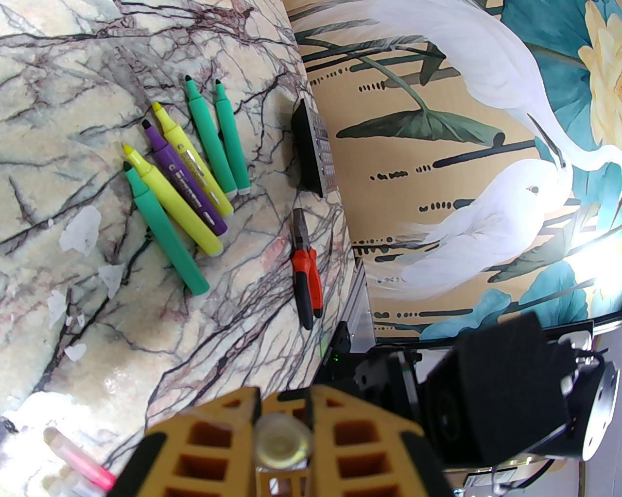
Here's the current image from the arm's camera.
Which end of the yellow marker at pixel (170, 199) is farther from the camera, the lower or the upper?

lower

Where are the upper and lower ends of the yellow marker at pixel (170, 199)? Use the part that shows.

(124, 145) and (220, 254)

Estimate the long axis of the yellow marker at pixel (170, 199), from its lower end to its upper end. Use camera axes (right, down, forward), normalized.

x=-0.37, y=-0.59, z=-0.71

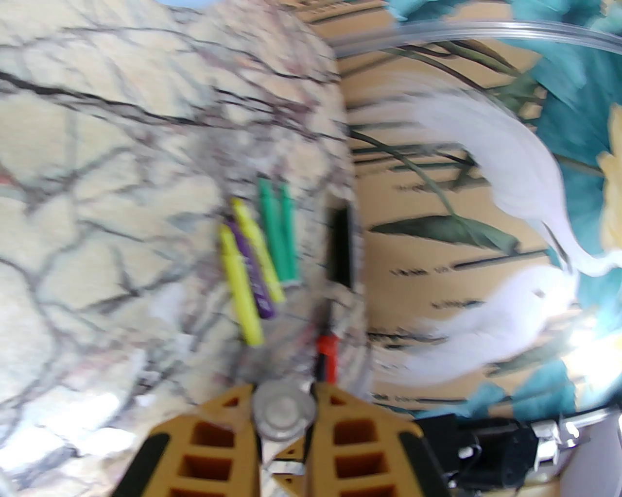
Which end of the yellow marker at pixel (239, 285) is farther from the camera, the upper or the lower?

lower

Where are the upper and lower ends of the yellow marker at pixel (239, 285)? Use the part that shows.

(223, 224) and (256, 345)

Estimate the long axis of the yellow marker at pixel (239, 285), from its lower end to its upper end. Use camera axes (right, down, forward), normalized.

x=-0.18, y=-0.94, z=-0.31

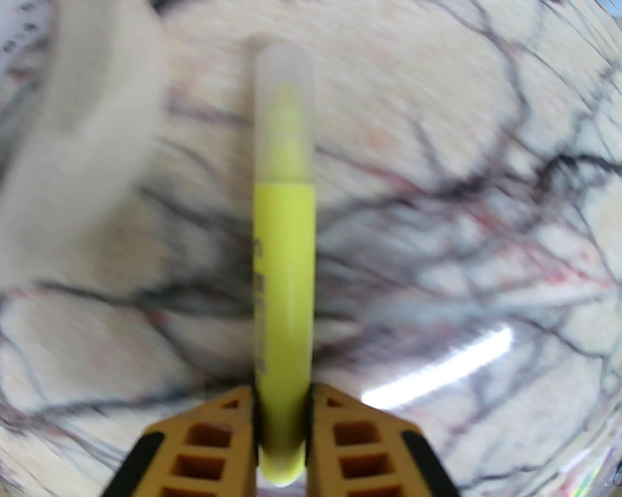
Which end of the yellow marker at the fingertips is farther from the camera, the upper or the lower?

lower

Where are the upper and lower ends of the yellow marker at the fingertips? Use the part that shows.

(288, 42) and (279, 485)

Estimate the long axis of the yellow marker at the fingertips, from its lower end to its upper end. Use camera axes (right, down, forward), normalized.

x=0.02, y=-1.00, z=-0.09

